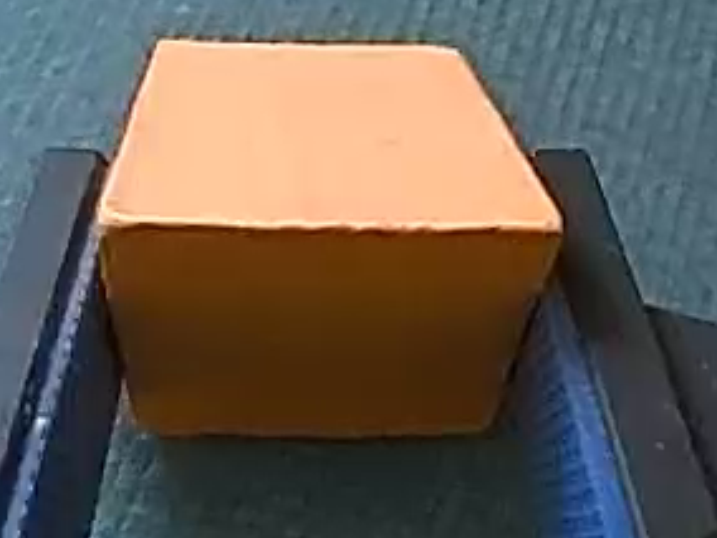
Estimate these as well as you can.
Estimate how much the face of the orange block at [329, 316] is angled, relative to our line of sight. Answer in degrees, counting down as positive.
58
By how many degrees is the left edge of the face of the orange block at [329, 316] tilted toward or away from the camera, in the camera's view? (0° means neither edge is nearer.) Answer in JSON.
{"direction": "away", "degrees": 2}
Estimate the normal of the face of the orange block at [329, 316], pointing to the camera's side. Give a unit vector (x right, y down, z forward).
x=-0.01, y=0.83, z=-0.56
